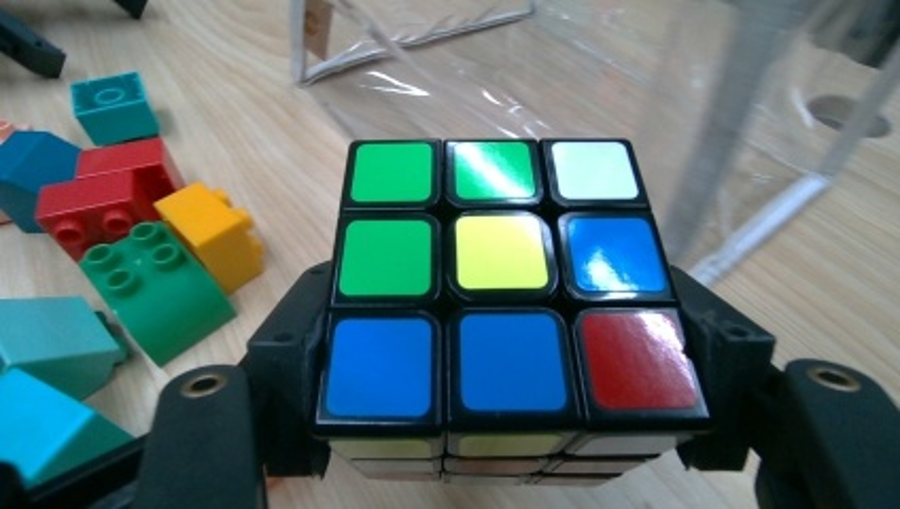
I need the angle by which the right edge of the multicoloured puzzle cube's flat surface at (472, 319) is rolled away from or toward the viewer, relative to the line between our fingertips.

toward by 1 deg

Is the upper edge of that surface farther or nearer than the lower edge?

farther

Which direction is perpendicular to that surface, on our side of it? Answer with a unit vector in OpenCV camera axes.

[-0.01, -0.56, -0.83]

